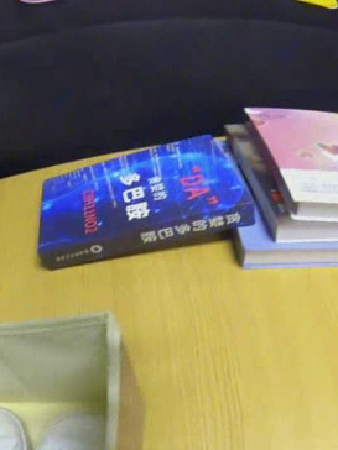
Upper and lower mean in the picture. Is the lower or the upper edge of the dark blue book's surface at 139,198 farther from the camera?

The upper edge

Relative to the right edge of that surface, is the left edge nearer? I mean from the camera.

Nope

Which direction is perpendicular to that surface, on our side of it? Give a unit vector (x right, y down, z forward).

(-0.22, -0.70, -0.68)

